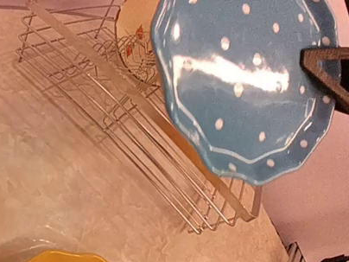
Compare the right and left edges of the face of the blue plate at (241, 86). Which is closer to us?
left
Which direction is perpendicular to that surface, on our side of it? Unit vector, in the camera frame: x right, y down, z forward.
x=0.45, y=0.10, z=-0.89
